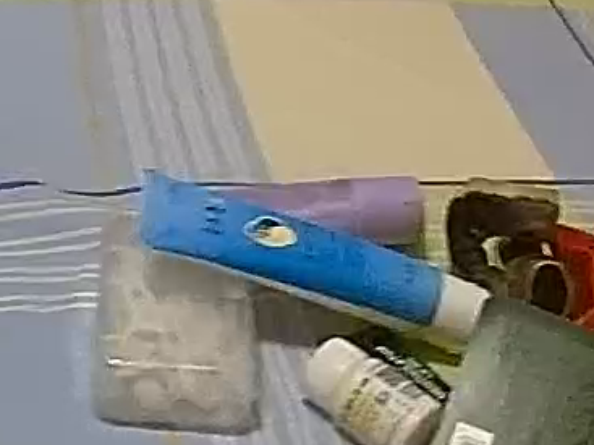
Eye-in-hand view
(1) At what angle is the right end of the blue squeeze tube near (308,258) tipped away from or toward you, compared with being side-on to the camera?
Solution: 6° away from me
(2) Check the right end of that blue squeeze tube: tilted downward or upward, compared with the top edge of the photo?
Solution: downward
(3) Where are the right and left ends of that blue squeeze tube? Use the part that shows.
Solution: (480,321) and (134,201)
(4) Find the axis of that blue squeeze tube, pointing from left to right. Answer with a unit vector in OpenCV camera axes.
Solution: [0.95, 0.31, 0.09]
